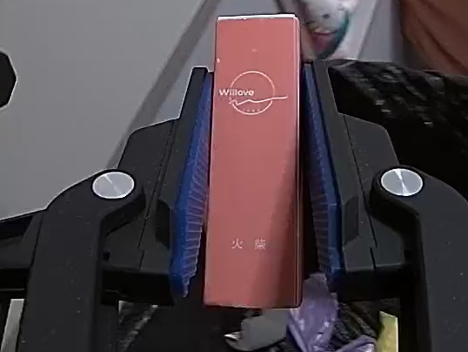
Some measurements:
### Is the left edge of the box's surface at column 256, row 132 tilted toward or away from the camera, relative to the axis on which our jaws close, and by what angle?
Away from the camera by 4 deg

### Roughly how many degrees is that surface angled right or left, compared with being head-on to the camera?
Left by 4 deg

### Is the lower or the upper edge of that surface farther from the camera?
The upper edge

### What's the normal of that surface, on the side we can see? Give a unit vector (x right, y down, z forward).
x=-0.11, y=-0.18, z=-0.98

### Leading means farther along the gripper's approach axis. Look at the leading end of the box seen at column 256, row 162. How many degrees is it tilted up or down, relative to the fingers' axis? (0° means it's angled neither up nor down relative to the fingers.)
Up by 42 deg

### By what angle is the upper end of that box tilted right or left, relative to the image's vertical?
0 deg

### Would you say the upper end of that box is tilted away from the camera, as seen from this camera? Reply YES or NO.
YES

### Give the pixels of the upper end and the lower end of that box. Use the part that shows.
column 257, row 15 and column 255, row 308

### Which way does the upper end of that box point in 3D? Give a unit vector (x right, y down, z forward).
x=0.02, y=-0.99, z=0.16

